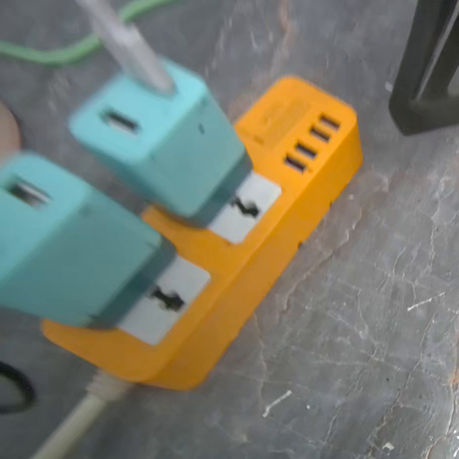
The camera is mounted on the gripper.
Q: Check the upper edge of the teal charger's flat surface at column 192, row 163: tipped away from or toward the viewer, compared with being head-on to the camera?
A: toward
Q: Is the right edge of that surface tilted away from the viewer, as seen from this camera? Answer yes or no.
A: yes
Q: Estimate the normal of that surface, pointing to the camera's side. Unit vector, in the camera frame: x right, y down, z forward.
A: x=0.72, y=0.38, z=-0.58
